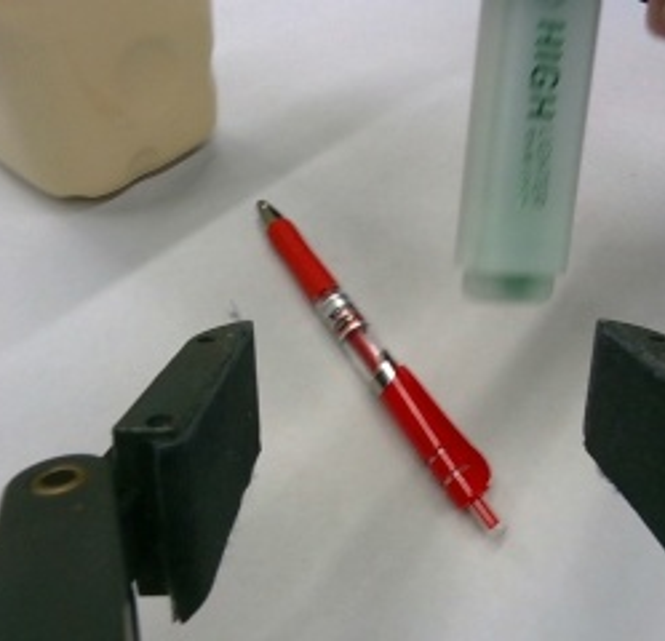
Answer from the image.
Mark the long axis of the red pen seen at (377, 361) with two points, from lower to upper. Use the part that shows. (501, 524) and (256, 204)
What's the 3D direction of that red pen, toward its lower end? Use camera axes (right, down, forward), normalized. x=0.52, y=0.70, z=-0.49
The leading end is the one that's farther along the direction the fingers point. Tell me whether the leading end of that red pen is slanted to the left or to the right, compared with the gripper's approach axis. Left
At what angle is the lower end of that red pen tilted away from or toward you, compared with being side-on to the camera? Toward by 27 degrees
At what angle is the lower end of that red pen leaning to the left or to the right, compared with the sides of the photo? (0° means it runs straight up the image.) Right by 37 degrees
